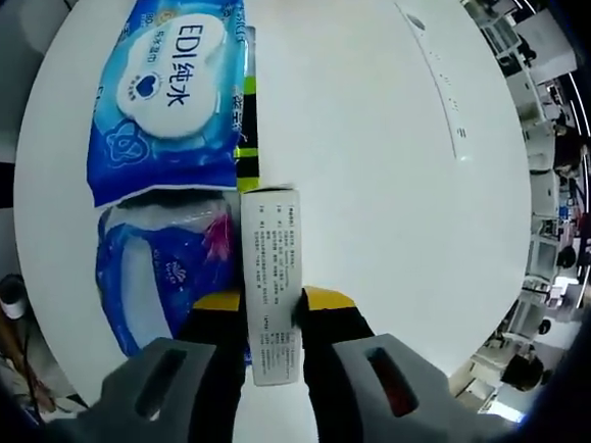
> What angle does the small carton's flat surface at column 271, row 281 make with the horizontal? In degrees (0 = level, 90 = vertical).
8°
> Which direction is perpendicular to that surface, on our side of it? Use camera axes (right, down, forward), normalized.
x=0.23, y=-0.07, z=-0.97
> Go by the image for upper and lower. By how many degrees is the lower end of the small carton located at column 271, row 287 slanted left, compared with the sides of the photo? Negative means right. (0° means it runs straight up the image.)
-1
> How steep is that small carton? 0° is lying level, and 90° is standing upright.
7°
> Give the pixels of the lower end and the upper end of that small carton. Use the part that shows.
column 273, row 385 and column 270, row 188
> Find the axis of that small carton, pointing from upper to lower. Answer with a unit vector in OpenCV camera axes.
x=0.03, y=1.00, z=-0.05
